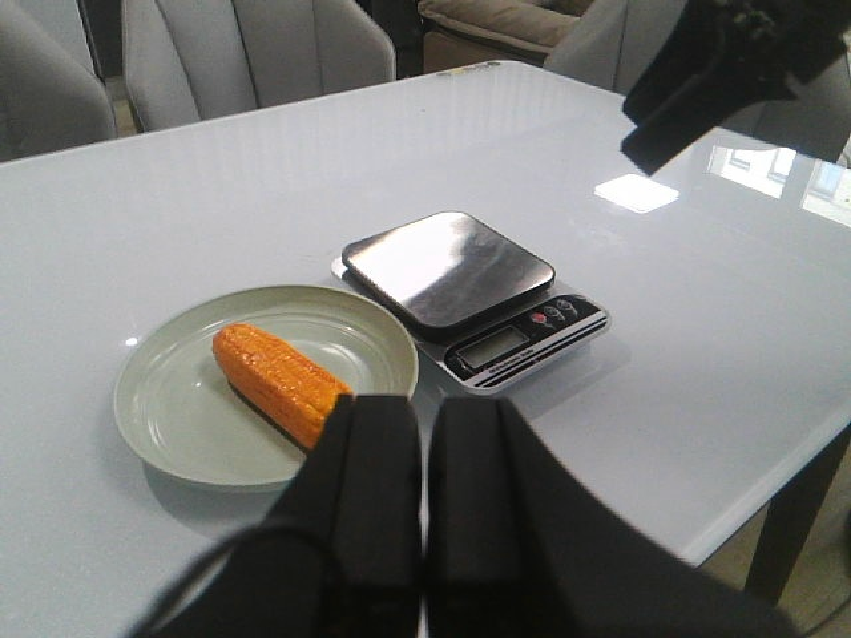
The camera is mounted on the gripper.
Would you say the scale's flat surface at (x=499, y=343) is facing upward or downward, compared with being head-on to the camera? upward
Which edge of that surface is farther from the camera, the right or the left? the right edge
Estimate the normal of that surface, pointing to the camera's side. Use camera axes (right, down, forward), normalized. [0.08, -0.74, -0.67]
